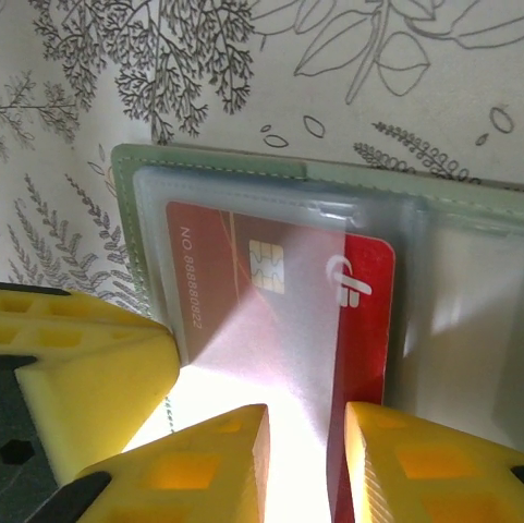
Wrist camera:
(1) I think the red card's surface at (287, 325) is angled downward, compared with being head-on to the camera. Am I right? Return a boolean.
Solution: true
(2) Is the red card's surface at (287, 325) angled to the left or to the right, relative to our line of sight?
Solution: left
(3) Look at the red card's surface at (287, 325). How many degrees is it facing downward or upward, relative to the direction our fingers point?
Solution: 0°
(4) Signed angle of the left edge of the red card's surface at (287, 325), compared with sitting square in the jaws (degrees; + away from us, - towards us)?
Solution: 33
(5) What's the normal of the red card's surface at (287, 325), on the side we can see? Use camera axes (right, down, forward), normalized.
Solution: (-0.61, 0.37, -0.70)
